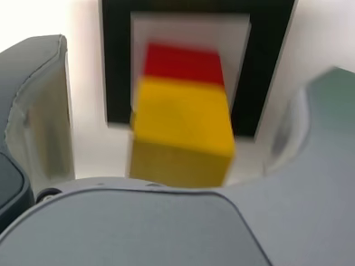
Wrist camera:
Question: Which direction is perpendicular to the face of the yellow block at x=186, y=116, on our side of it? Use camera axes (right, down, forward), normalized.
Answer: [0.17, -0.73, -0.66]

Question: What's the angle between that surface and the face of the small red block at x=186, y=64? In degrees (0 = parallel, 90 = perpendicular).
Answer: 1°

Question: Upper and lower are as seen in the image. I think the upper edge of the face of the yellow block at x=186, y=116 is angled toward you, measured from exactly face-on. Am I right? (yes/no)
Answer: No

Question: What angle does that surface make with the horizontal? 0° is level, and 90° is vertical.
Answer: 86°

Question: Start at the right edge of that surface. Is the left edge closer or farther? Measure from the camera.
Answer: Closer

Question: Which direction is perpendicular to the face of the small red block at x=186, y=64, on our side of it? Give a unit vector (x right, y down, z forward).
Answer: [0.17, -0.74, -0.65]

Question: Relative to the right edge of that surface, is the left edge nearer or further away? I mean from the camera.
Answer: Nearer

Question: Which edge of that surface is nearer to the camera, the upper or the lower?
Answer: The lower edge

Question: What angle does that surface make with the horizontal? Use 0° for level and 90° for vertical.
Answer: 86°

